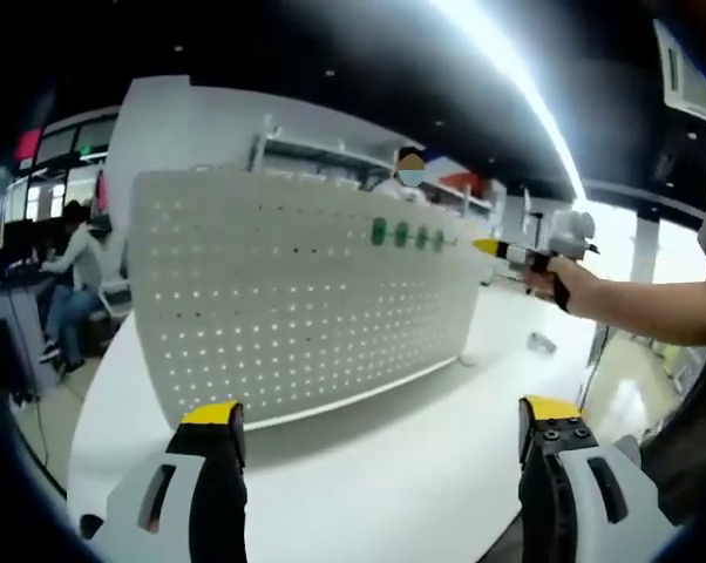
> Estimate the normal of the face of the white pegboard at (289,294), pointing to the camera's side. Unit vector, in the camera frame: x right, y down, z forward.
x=0.54, y=0.25, z=-0.81
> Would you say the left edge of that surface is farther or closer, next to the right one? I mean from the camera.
closer
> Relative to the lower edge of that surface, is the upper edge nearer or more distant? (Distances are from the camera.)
nearer
